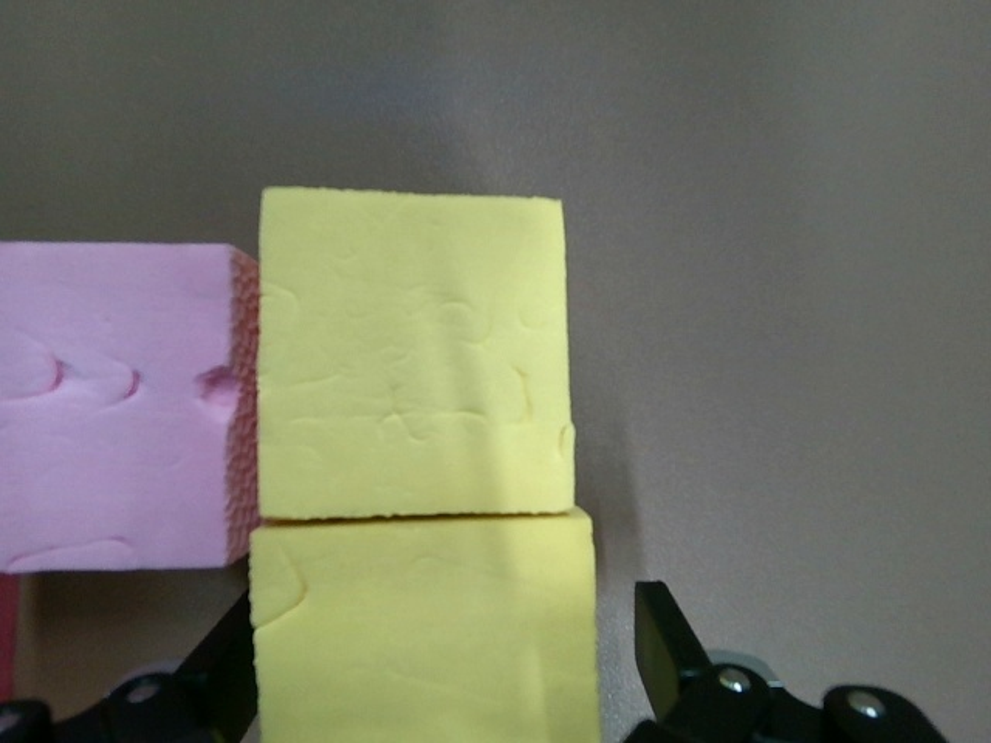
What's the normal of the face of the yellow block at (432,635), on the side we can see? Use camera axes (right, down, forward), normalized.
[0.09, -0.05, -0.99]

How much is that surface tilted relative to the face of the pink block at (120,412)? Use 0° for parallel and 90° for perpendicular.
1 degree

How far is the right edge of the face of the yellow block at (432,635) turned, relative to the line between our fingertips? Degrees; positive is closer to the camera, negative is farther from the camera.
-5

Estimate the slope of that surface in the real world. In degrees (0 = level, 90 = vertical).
2 degrees

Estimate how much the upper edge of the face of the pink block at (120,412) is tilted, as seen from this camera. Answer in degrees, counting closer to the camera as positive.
0

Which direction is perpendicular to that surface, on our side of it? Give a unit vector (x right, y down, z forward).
[0.09, -0.06, -0.99]

